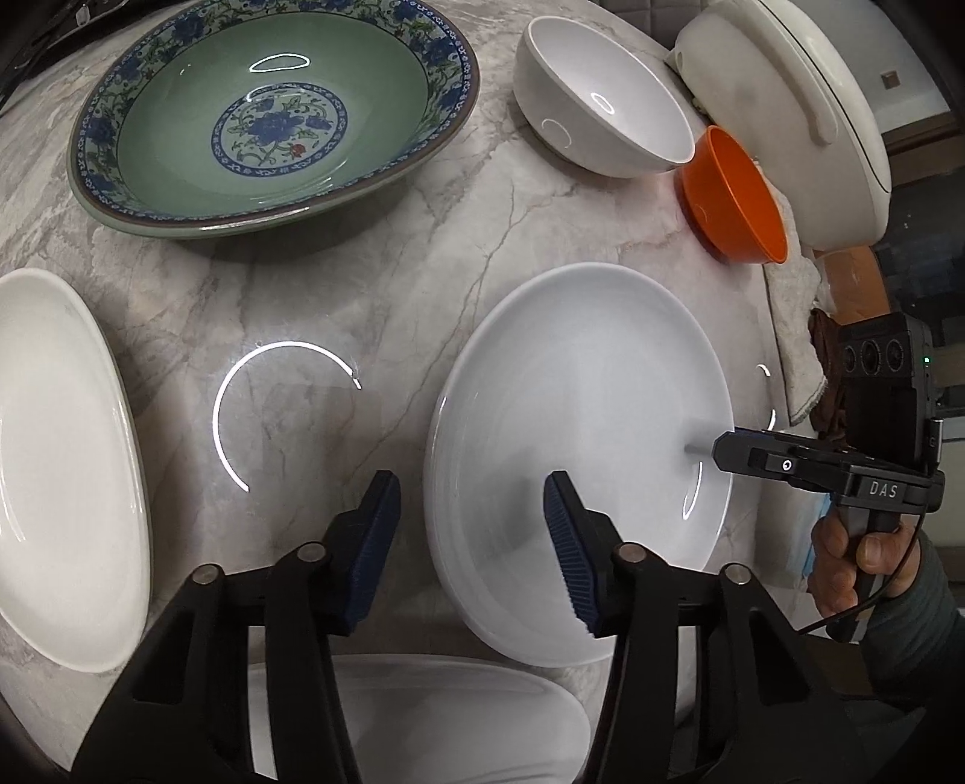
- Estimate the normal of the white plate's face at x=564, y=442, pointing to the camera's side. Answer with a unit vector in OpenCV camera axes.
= (0.36, -0.08, -0.93)
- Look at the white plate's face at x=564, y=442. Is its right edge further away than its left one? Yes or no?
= yes
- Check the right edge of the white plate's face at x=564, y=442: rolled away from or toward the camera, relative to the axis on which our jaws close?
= away from the camera
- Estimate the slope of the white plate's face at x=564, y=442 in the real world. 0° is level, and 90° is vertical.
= 2 degrees
